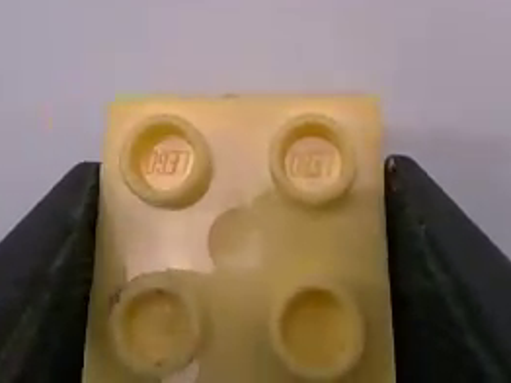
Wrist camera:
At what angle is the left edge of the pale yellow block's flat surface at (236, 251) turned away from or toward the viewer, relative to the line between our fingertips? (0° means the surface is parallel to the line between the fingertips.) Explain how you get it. Normal (right, down, forward): [-0.02, -0.03, -1.00]
Line between the fingertips: [1.00, -0.01, 0.00]
Result: 1 deg away.
